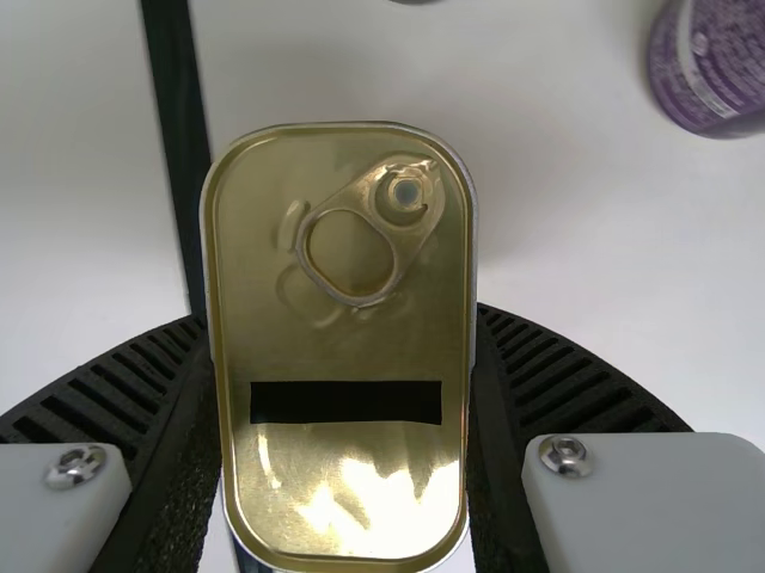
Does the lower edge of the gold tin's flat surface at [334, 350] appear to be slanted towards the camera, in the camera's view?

No

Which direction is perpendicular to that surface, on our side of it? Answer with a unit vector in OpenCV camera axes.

[-0.04, 0.11, -0.99]

